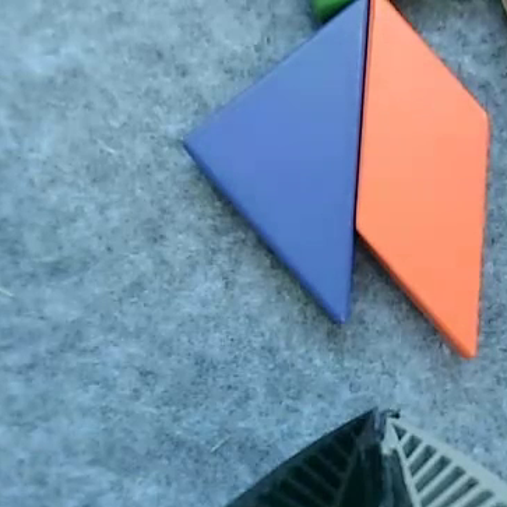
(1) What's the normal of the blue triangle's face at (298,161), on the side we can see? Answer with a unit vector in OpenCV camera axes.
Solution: [-0.16, -0.17, -0.97]
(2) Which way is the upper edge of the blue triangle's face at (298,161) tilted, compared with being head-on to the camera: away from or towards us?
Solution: away
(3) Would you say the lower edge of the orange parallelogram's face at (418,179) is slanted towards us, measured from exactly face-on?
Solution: yes
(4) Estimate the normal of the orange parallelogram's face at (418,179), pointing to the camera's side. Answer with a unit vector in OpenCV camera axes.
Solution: [-0.15, -0.16, -0.97]
